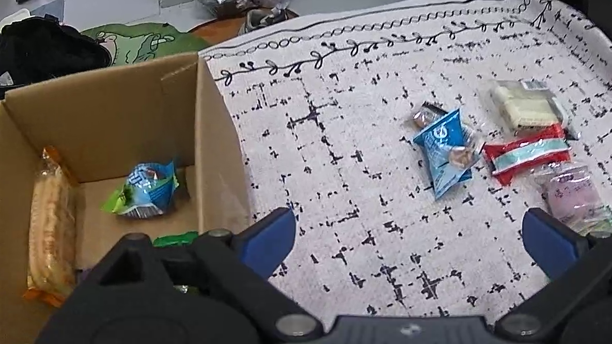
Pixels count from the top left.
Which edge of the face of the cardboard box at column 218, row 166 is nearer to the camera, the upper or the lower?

Lower

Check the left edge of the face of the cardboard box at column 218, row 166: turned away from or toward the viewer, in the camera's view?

Toward

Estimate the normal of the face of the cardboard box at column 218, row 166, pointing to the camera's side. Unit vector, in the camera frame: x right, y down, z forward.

x=0.96, y=-0.25, z=-0.07

